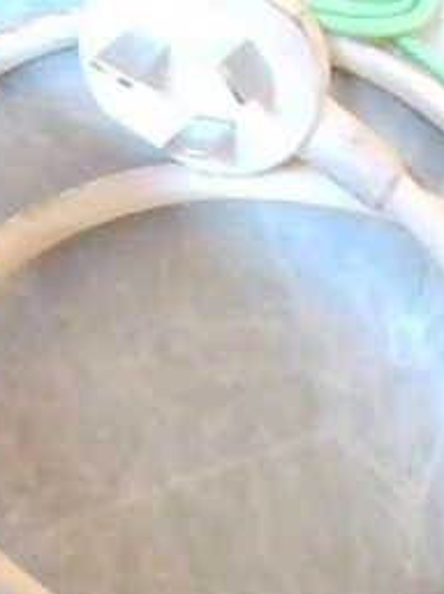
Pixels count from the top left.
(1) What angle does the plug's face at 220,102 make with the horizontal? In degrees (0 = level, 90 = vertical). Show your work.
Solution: Normal (right, down, forward): (-0.35, 0.41, -0.84)
Up: (0.14, -0.33, -0.93)
Result: 54°
